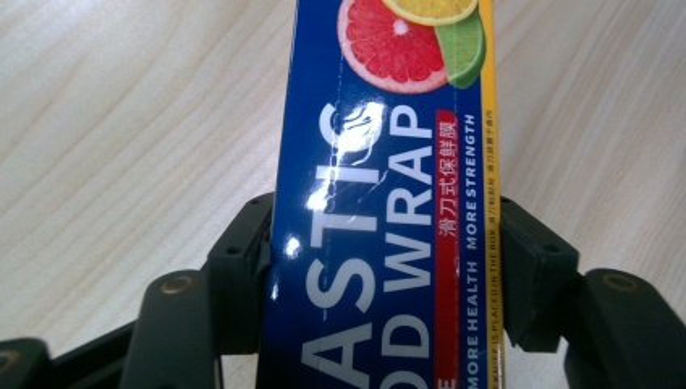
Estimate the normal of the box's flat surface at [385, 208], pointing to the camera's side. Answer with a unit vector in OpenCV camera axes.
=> x=0.03, y=-0.22, z=-0.98
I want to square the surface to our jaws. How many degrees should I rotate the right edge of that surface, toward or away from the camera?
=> turn it toward the camera by 1°
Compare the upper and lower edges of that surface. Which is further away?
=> upper
